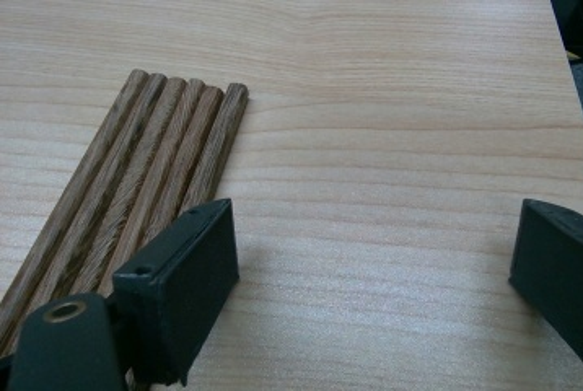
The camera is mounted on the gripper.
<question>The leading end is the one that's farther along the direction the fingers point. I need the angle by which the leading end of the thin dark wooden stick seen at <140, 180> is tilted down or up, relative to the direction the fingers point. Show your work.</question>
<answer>Ends: upper <193, 77>; lower <81, 295>
Axis, lower to upper (right, down, forward): [0.24, -0.87, 0.43]
Fingers: [0.13, -0.31, 0.94]
Result: Up by 44°</answer>
